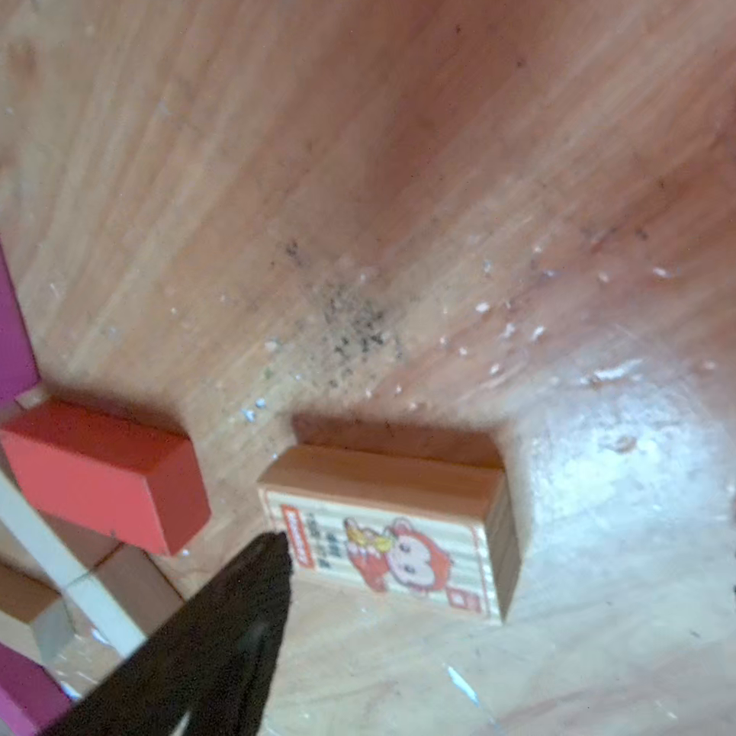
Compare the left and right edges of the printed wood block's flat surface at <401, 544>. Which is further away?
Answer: the left edge
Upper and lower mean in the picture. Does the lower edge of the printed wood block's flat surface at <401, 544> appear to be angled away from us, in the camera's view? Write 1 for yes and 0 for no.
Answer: 1
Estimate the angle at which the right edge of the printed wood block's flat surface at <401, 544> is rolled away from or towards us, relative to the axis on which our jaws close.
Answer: towards us by 17°
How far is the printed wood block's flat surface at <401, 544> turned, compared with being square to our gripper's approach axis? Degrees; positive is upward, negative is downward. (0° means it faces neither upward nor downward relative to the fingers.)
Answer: 5
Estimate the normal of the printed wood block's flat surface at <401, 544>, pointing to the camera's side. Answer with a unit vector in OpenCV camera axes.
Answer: [-0.52, 0.49, -0.70]
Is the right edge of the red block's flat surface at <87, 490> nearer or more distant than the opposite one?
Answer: nearer
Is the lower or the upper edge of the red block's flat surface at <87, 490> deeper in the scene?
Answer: the lower edge
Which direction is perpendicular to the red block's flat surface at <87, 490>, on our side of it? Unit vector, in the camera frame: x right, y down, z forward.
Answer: [-0.53, 0.48, -0.70]
